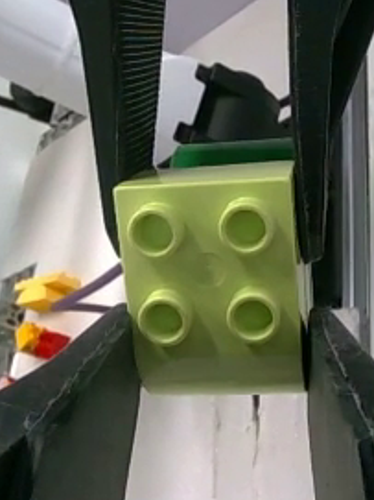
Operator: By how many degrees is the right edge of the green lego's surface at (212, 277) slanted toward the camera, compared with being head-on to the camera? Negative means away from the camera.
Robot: 5
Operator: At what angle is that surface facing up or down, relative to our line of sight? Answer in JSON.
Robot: {"direction": "down", "degrees": 17}
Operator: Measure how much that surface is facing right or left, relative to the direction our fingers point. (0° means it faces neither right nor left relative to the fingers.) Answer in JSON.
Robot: {"direction": "left", "degrees": 1}
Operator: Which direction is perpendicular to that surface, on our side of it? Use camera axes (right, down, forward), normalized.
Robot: [-0.11, 0.26, -0.96]
